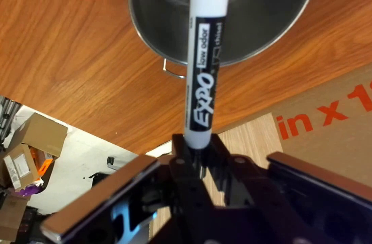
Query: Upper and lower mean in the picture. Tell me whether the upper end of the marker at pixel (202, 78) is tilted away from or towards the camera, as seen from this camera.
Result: towards
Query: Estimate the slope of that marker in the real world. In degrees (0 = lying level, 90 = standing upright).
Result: 21 degrees
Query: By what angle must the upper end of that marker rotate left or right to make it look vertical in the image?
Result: turn it 5 degrees left
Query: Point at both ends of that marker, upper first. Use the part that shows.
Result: (210, 0) and (195, 149)
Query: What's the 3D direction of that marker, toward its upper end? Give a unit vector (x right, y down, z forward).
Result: x=0.05, y=-0.83, z=-0.55
